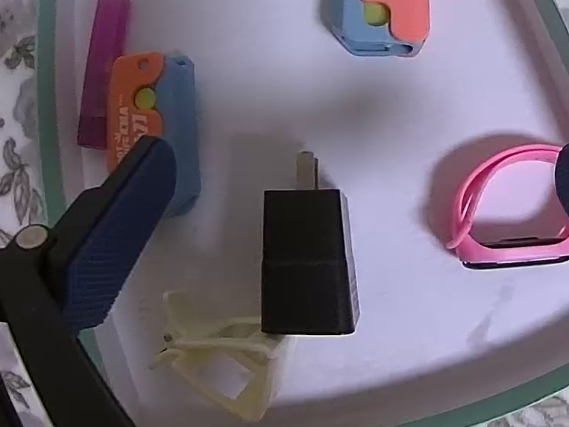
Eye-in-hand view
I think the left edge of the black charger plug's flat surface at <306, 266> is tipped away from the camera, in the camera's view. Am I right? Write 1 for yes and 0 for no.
1
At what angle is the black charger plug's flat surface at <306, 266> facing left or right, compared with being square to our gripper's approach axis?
3 deg left
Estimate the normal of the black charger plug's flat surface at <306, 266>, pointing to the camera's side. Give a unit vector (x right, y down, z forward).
[-0.19, -0.07, -0.98]
